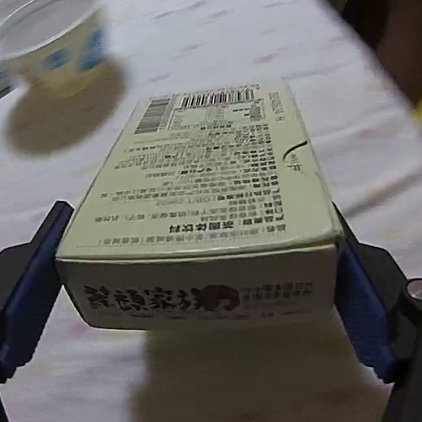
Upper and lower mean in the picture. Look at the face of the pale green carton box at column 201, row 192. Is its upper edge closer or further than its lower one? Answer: further
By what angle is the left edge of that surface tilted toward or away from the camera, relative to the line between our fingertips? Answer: away from the camera by 9 degrees
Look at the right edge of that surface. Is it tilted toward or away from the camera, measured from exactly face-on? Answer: toward the camera
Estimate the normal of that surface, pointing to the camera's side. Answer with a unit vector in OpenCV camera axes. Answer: [-0.13, -0.78, -0.61]
